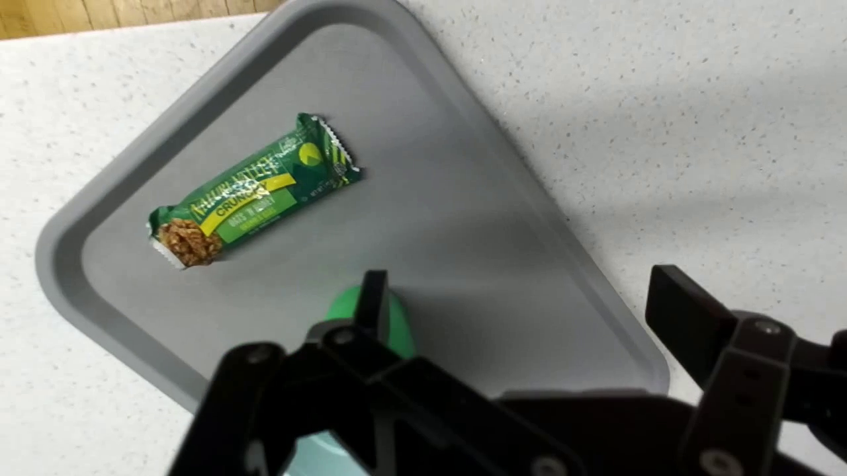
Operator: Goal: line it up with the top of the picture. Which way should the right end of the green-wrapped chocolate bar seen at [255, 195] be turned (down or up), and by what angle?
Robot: turn it 31° down
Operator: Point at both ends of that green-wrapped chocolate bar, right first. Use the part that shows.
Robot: [342, 142] and [160, 253]
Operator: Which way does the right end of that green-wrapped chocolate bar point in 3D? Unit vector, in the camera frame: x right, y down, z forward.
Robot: x=0.86, y=-0.51, z=-0.06
